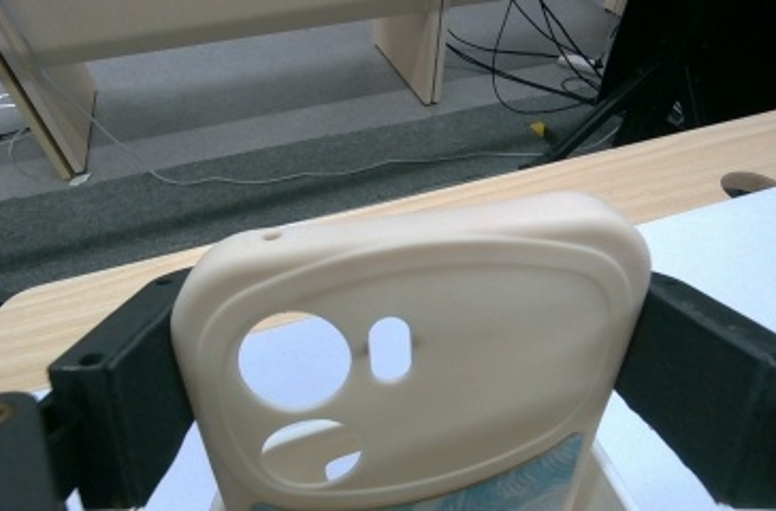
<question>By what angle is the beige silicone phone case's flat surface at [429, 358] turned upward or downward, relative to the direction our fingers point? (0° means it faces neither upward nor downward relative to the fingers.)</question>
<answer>Down by 6°.</answer>
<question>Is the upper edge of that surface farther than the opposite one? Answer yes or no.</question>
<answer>No.</answer>
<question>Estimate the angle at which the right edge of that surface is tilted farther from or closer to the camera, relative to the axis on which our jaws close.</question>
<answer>Farther by 7°.</answer>
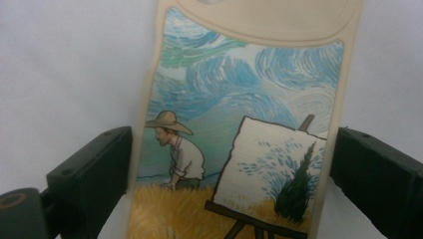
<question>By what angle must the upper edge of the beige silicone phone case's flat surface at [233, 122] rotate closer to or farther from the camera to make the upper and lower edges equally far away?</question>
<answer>0°.</answer>
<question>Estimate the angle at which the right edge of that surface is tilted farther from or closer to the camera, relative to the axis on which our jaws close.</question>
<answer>Farther by 1°.</answer>
